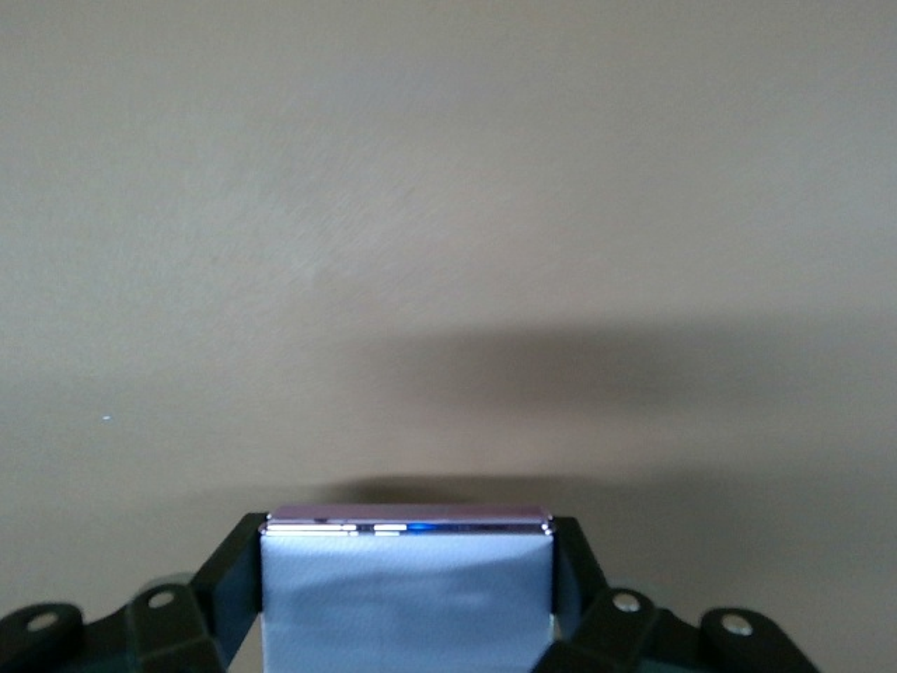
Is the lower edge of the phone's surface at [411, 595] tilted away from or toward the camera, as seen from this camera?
away
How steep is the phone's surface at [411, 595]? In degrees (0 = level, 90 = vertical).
3°
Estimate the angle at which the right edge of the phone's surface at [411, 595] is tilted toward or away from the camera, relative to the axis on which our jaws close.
0°
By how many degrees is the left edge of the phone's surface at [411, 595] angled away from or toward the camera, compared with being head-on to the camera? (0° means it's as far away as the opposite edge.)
3° away
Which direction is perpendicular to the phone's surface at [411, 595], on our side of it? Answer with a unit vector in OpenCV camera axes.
[0.01, 0.10, -1.00]
